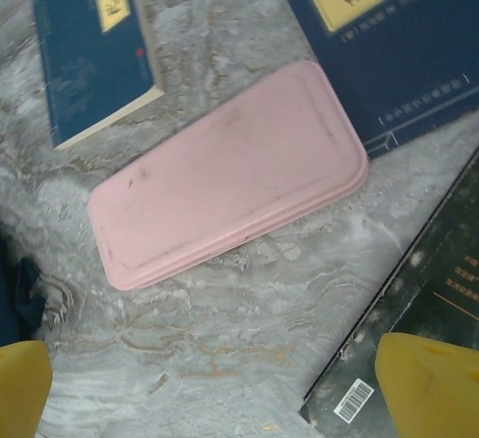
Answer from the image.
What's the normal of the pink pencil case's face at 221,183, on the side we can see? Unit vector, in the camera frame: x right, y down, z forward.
(-0.37, -0.10, -0.92)

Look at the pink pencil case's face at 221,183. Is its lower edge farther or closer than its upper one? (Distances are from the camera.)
closer

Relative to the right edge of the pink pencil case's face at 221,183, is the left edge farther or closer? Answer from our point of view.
farther

